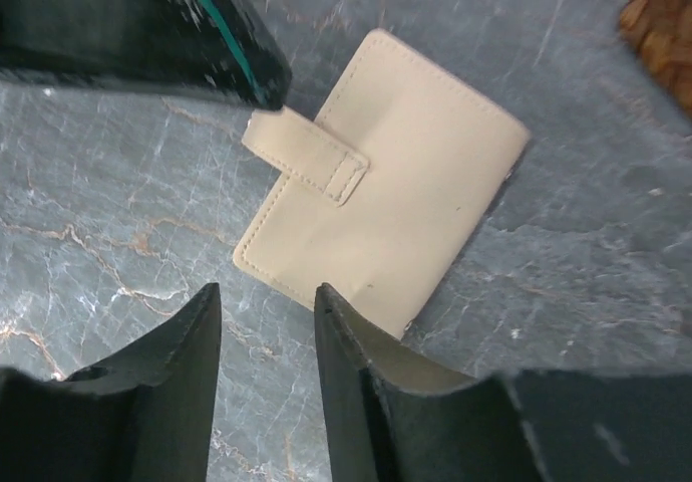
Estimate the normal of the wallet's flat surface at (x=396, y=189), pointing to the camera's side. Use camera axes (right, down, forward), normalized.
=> [0.05, 0.15, -0.99]
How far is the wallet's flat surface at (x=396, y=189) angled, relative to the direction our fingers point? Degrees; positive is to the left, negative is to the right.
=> 9
